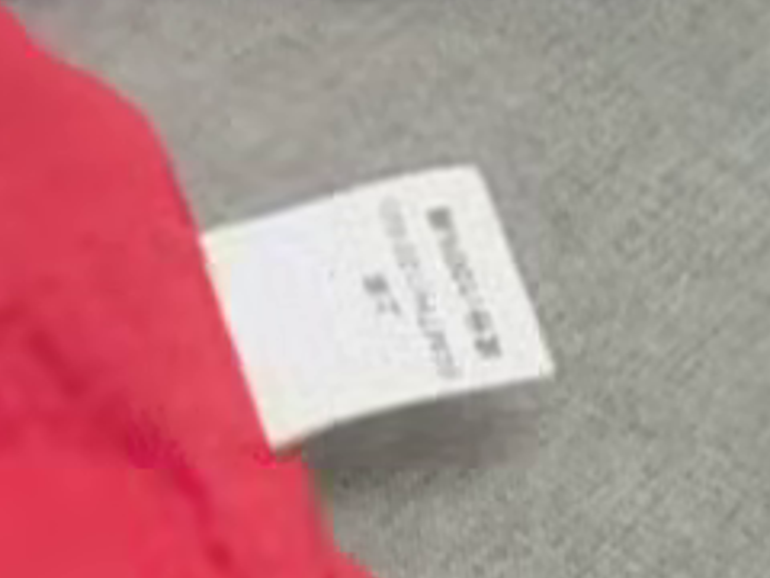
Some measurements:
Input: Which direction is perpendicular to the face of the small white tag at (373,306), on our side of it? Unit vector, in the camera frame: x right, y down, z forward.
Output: x=-0.02, y=-0.49, z=-0.87
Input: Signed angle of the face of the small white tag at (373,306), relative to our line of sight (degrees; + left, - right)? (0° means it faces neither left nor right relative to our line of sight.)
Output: 2
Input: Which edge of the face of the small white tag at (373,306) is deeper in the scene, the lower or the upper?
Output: The upper edge.
